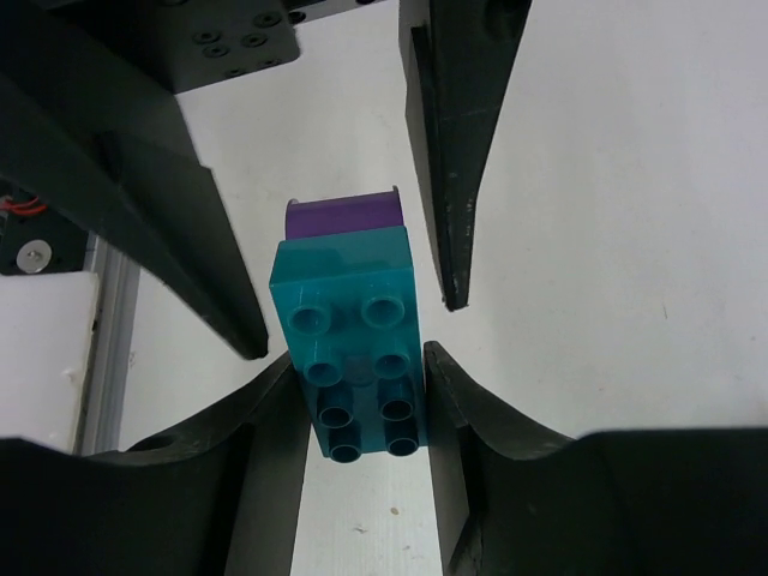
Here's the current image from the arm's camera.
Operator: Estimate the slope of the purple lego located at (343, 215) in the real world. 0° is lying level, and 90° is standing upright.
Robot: 3°
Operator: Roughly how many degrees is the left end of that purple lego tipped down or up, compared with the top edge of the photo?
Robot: down by 7°
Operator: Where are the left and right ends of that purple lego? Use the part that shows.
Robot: (283, 222) and (401, 208)
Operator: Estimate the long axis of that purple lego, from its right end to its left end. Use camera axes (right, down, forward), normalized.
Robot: [-0.99, 0.13, -0.04]
